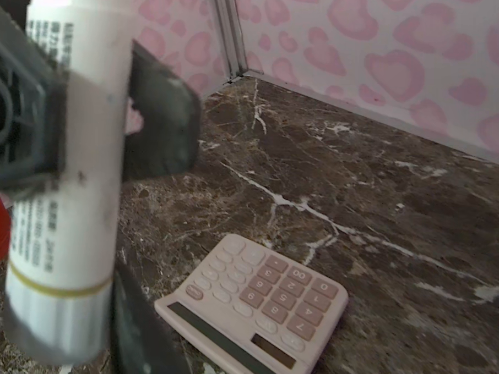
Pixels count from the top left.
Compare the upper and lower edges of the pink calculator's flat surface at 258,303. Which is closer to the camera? the lower edge
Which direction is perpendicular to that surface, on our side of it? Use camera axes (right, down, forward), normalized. x=-0.04, y=-0.81, z=-0.58
